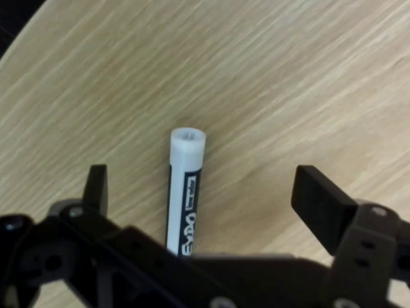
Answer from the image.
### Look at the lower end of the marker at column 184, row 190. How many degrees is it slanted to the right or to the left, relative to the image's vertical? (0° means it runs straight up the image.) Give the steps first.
Ends: lower column 178, row 255; upper column 189, row 127
Result: left by 5 degrees

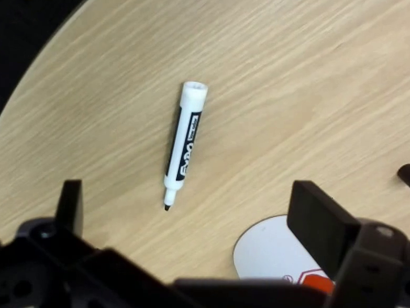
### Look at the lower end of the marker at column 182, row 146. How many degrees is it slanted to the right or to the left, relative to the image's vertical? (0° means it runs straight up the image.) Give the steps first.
Ends: lower column 168, row 210; upper column 196, row 81
Result: left by 13 degrees

